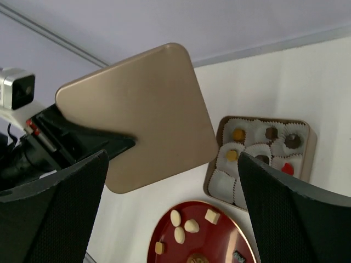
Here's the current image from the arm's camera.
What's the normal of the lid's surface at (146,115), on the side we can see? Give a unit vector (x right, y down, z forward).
x=0.09, y=0.37, z=-0.92
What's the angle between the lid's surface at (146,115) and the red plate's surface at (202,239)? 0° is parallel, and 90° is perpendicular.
61 degrees
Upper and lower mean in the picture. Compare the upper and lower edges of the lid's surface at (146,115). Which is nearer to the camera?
the upper edge
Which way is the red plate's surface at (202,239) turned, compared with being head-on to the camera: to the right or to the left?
to the left
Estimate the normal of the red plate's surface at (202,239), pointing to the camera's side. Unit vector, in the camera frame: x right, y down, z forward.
x=-0.67, y=-0.27, z=-0.70
